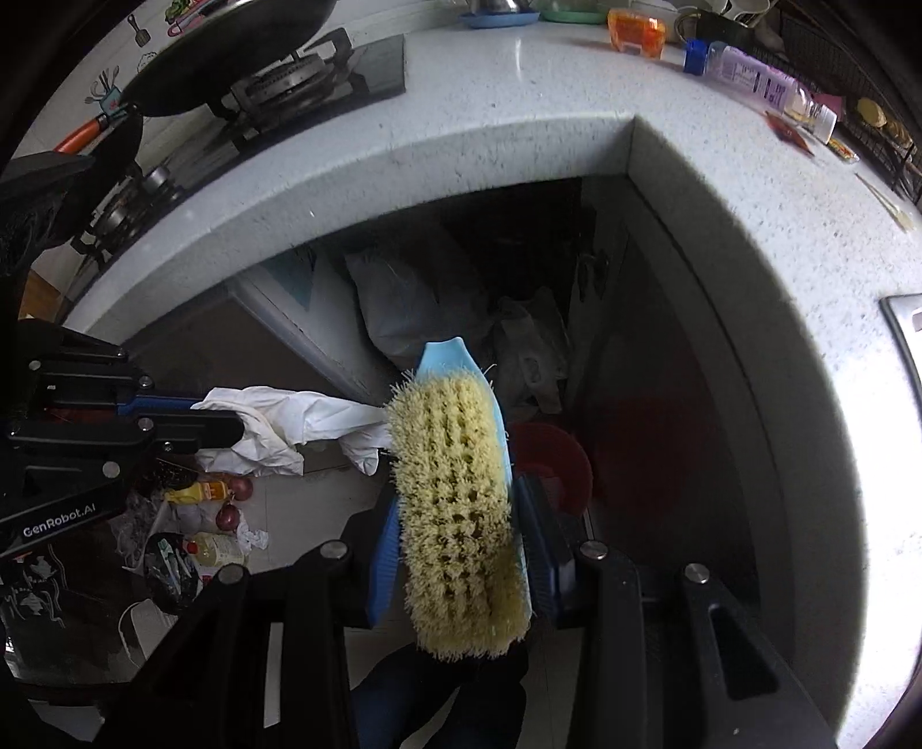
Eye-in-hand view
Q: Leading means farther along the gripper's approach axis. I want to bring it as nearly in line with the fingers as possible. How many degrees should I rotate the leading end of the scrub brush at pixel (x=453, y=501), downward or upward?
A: turn it 46 degrees down
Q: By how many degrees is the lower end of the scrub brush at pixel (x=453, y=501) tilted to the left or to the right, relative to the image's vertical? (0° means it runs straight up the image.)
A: 7 degrees right
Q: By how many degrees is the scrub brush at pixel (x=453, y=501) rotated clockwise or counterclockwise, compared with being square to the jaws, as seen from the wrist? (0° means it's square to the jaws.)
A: 9 degrees CCW
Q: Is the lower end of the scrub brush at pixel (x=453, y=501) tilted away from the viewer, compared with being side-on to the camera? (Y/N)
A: N
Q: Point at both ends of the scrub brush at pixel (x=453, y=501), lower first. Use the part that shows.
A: (x=473, y=659) and (x=437, y=340)
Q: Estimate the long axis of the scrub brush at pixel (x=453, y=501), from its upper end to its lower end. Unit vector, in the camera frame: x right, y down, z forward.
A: [0.11, 0.85, -0.52]
